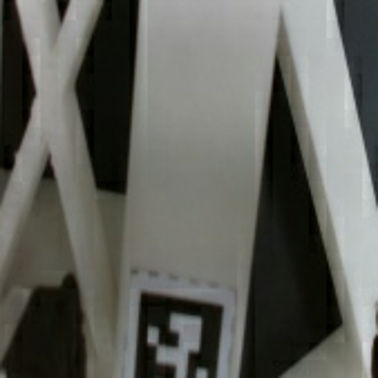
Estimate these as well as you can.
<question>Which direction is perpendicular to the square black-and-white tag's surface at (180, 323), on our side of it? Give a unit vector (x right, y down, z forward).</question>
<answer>[0.03, 0.31, -0.95]</answer>
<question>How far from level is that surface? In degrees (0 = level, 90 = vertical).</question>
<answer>1 degree.</answer>
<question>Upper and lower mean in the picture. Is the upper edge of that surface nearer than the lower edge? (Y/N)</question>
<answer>Y</answer>
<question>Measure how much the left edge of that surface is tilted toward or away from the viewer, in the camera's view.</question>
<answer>0 degrees.</answer>
